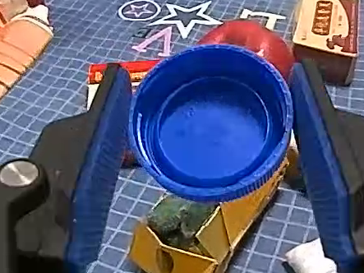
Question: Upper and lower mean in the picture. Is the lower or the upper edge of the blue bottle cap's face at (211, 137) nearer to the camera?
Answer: lower

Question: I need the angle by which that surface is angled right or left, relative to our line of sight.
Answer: left by 6°

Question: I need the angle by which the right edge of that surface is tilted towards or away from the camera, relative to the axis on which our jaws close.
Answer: towards by 6°

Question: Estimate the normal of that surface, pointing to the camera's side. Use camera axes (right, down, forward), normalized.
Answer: [-0.15, -0.31, -0.94]

